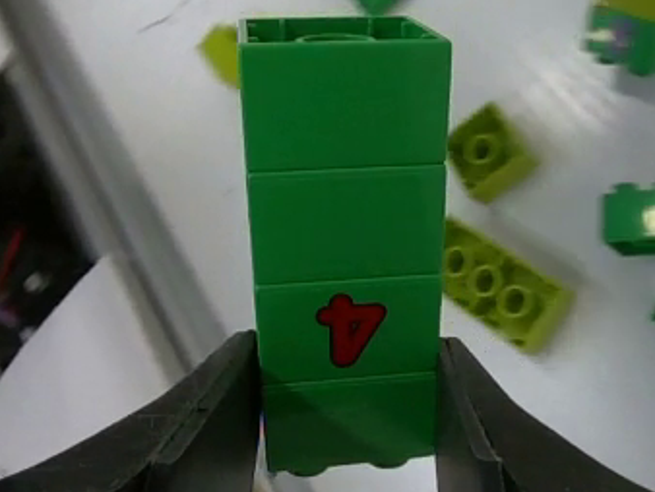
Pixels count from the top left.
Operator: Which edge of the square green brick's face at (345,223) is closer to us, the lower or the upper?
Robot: the upper edge
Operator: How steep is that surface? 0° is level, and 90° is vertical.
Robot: 57°
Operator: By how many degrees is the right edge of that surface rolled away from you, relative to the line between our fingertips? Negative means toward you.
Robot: 7
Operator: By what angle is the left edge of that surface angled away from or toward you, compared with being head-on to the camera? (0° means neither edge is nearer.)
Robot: 5° toward me
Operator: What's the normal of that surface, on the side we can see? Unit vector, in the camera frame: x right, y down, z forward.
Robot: [0.05, 0.54, -0.84]
